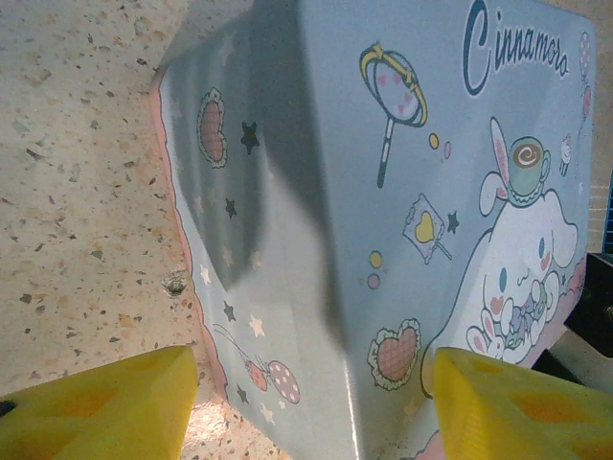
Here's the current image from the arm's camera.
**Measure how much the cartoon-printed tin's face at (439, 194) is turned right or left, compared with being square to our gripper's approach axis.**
43° right

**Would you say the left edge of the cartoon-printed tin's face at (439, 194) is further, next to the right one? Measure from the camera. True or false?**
False

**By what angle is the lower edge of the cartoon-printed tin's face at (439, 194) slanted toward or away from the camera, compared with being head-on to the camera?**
4° away

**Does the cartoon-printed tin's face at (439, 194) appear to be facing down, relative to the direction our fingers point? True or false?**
False

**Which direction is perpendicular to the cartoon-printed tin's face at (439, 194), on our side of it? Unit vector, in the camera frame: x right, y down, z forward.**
(0.65, 0.10, -0.76)

